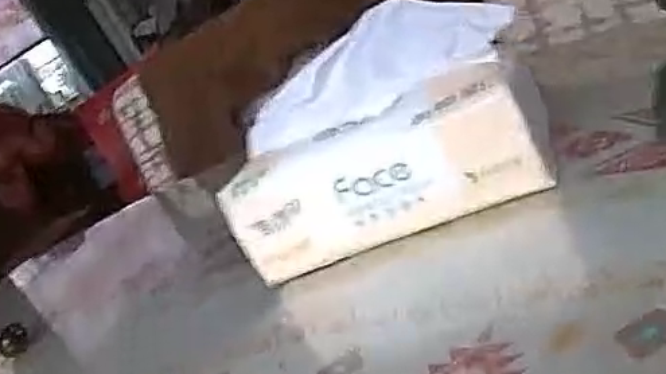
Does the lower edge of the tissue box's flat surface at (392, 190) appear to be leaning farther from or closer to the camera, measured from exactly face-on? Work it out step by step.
Normal (right, down, forward): [-0.22, 0.37, -0.90]
Result: Farther.
